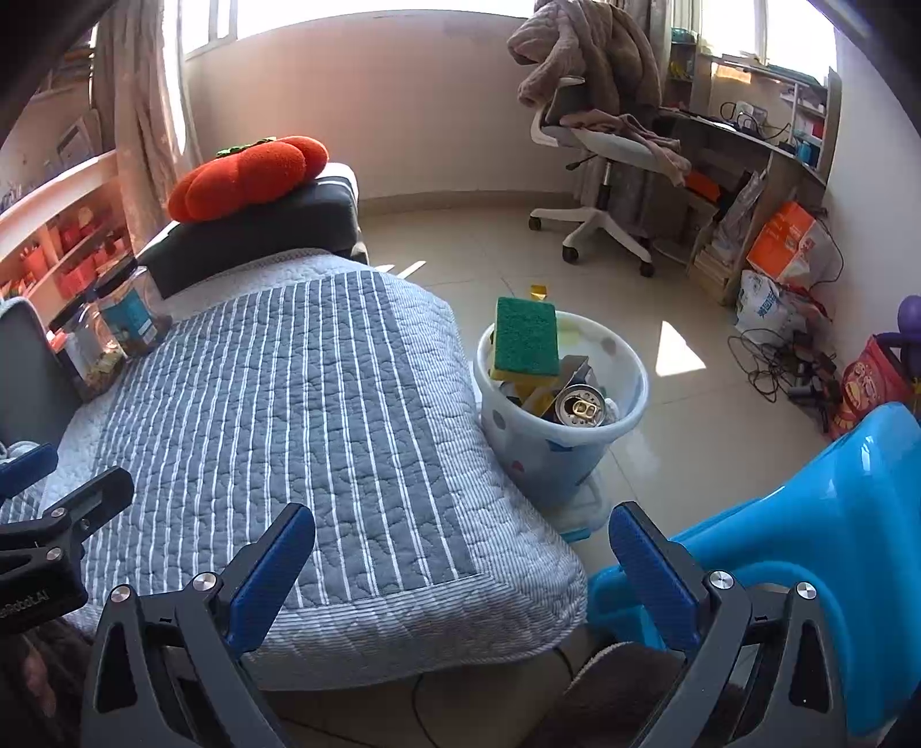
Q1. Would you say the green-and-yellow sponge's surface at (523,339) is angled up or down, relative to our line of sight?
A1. up

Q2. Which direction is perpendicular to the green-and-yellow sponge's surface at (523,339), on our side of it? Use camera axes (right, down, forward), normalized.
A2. [0.04, -0.50, -0.86]

